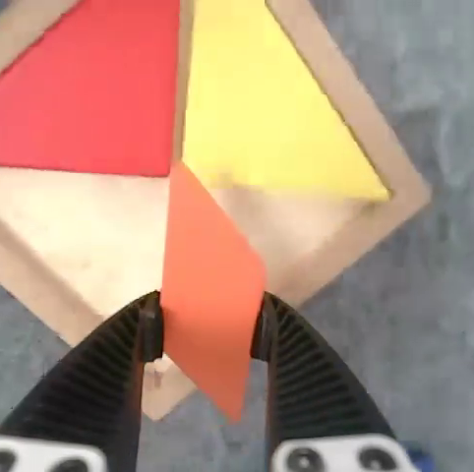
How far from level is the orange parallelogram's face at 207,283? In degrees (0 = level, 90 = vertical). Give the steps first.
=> Normal (right, down, forward): (0.03, 0.31, -0.95)
Up: (0.20, 0.27, -0.94)
Result: 10 degrees
